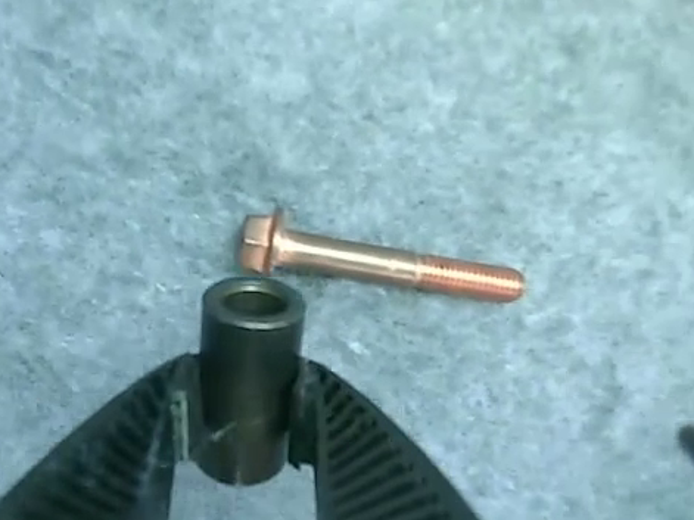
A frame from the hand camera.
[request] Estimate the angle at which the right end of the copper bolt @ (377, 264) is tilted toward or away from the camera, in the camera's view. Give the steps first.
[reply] Ends: right (523, 290); left (241, 241)
Axis, left to right (right, down, forward): [0.96, 0.17, 0.22]
Result: Away from the camera by 16 degrees
